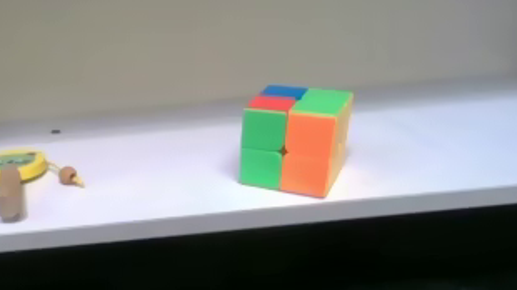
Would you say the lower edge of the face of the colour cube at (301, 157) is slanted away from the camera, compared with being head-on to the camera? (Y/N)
Y
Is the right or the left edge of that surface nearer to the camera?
right
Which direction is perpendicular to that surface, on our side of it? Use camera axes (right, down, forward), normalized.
x=-0.29, y=0.33, z=-0.90
